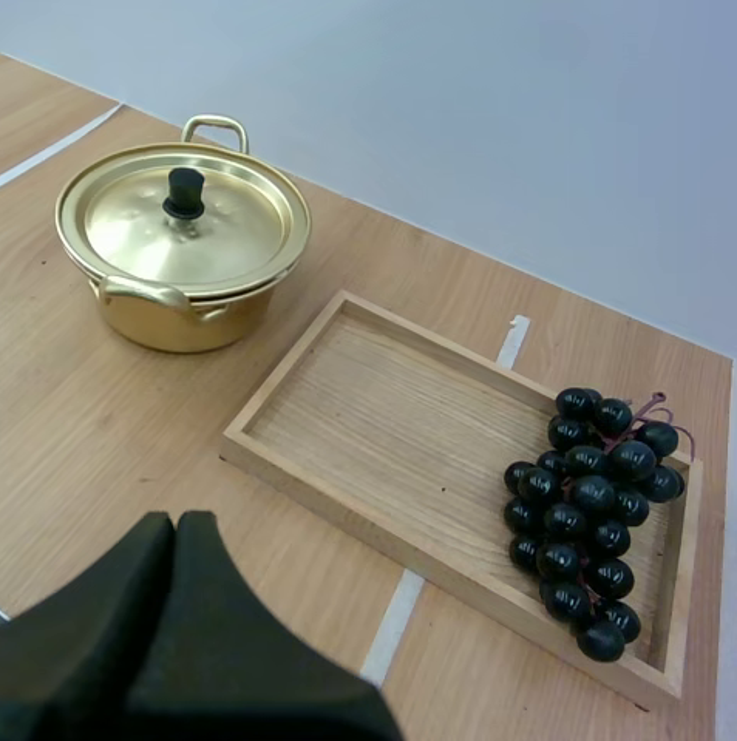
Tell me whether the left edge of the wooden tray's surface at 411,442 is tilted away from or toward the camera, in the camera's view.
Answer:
Toward
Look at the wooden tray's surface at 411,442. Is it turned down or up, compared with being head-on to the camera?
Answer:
Up
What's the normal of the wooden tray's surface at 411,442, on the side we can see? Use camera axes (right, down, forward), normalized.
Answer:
(0.24, -0.64, -0.73)
